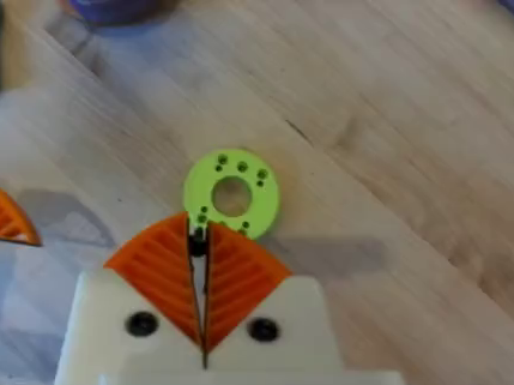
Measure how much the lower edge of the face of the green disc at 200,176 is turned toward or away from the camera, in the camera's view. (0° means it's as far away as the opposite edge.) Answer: 7 degrees toward
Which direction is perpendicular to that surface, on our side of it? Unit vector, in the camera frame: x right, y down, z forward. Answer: (0.10, -0.08, -0.99)
